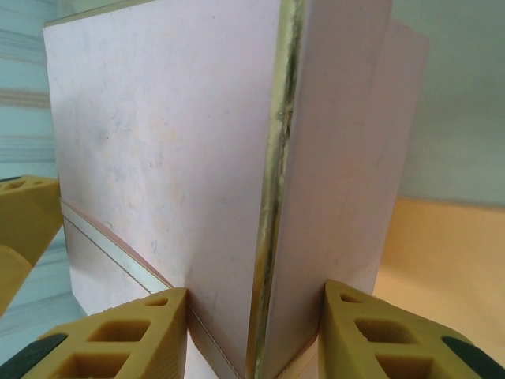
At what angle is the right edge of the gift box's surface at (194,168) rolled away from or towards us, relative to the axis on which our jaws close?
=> 43° towards us
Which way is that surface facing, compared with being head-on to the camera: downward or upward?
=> downward
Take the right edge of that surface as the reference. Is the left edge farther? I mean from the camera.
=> yes
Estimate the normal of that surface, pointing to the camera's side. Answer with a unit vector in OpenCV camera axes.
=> (-0.69, 0.16, -0.70)
